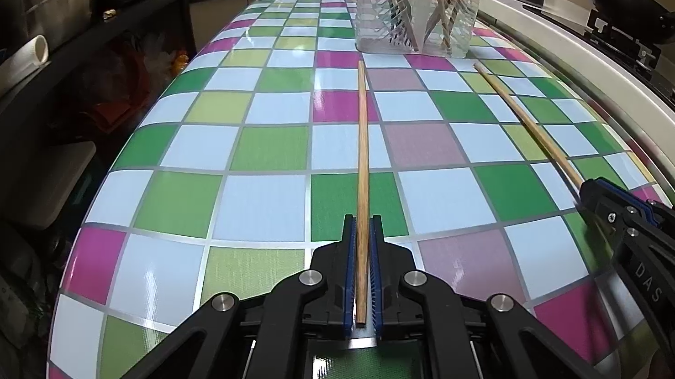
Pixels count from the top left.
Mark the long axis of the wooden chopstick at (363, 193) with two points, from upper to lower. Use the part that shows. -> (362, 60) and (363, 325)
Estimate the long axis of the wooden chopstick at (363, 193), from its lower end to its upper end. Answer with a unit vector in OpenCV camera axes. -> x=0.07, y=-0.73, z=0.69
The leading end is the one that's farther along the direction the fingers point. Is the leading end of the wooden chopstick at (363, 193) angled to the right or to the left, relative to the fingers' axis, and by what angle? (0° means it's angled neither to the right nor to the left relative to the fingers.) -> 0 degrees
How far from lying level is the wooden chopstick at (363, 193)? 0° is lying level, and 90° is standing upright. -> 3 degrees
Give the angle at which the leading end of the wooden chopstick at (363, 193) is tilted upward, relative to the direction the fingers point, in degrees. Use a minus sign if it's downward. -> 24
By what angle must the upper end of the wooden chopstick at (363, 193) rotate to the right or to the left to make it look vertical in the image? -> 0 degrees
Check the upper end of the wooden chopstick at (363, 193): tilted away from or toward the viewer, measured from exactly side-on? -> away from the viewer
